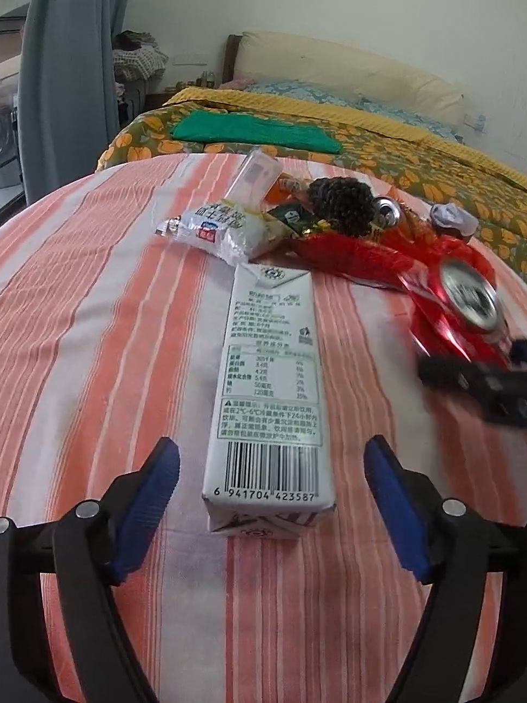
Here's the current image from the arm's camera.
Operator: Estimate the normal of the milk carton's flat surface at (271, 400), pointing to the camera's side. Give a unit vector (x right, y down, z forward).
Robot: [0.11, -0.66, -0.74]
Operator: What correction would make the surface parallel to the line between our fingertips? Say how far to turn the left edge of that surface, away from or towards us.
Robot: Turn it away from us by 6 degrees.
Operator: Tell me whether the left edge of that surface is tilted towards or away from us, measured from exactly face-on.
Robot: Towards us.
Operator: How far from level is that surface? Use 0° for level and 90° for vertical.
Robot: 2 degrees.
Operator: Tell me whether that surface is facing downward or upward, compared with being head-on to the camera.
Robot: Upward.
